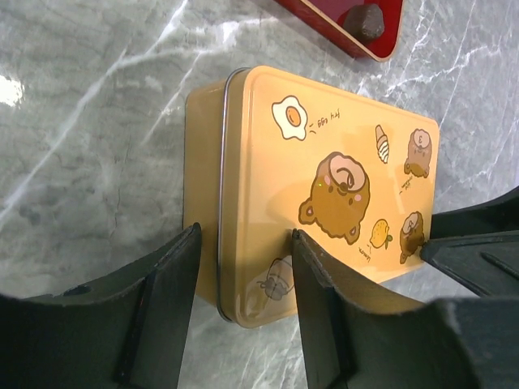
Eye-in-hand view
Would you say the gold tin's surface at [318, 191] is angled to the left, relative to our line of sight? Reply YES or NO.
NO
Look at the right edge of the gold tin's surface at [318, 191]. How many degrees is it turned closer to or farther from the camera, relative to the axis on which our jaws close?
farther by 39 deg
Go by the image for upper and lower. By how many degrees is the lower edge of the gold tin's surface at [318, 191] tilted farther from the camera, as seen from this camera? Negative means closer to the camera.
7
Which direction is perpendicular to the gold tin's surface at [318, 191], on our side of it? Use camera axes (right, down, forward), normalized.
[0.62, 0.09, -0.78]
